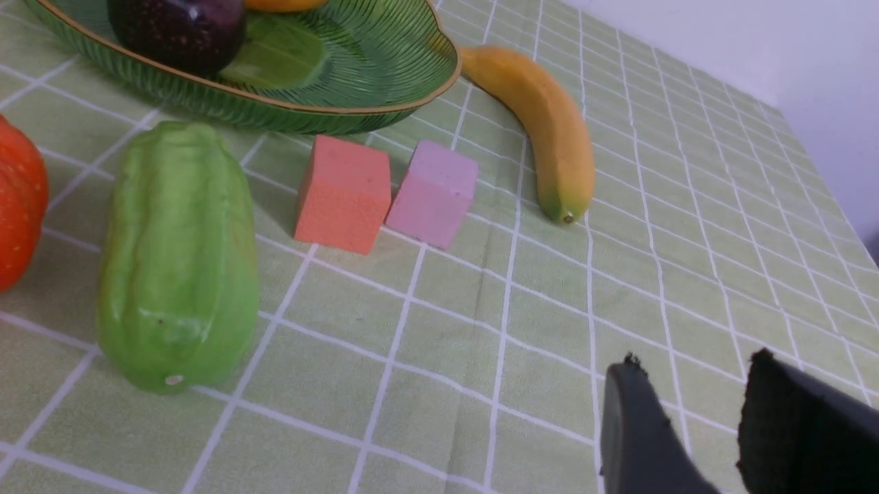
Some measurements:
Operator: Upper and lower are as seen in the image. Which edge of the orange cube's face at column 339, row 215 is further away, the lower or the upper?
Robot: the lower edge
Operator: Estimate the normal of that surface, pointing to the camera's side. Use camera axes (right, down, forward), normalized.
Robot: (0.05, 0.67, -0.74)
